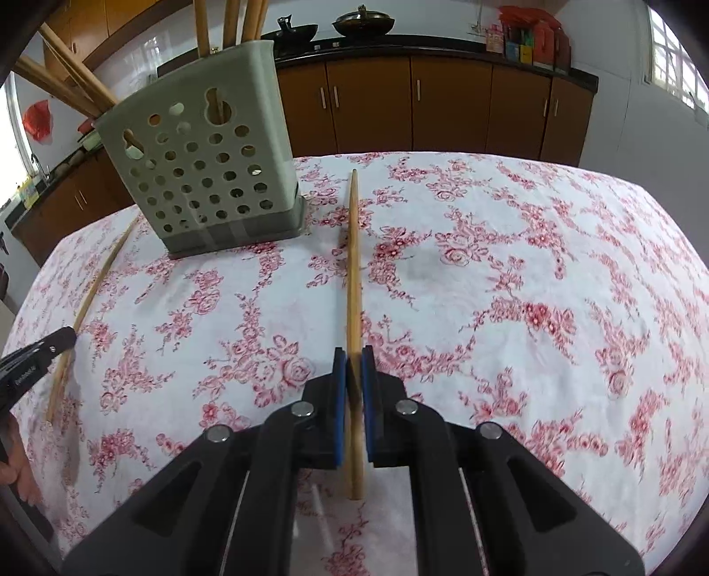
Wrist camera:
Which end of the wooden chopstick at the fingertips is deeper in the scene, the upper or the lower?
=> upper
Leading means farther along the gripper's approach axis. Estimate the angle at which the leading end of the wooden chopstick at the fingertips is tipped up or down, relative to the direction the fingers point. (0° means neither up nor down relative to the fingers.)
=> up by 36°
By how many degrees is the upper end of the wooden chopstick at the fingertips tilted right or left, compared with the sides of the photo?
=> 0°
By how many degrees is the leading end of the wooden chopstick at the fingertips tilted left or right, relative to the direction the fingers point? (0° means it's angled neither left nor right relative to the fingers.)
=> 0°
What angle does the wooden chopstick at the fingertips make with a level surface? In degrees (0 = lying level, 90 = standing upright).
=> 1°
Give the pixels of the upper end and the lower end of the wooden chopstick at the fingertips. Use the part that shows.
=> (353, 169) and (355, 500)
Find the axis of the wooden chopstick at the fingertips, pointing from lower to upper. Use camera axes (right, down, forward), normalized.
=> (-0.01, -0.78, 0.63)
